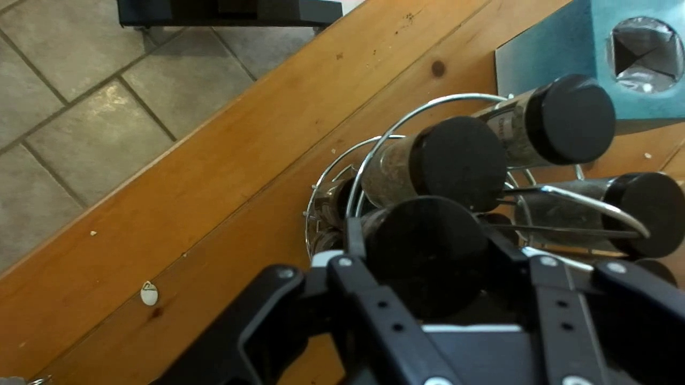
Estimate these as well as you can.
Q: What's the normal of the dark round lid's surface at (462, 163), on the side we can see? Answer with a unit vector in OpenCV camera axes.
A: [0.19, -0.03, -0.98]
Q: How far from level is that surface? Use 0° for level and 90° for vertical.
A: 4 degrees.
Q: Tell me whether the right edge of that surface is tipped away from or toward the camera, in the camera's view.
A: Away from the camera.
